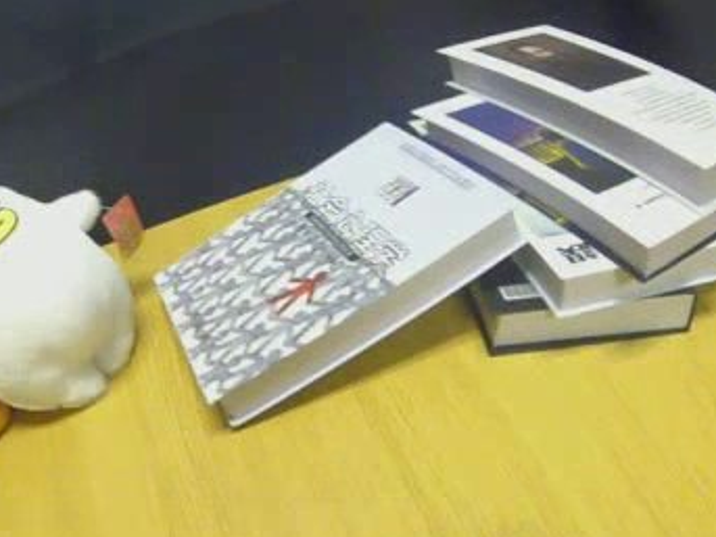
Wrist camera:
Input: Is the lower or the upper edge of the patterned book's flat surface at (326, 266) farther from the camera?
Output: The upper edge.
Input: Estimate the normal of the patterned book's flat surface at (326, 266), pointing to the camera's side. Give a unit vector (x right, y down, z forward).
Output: [-0.39, -0.66, -0.64]
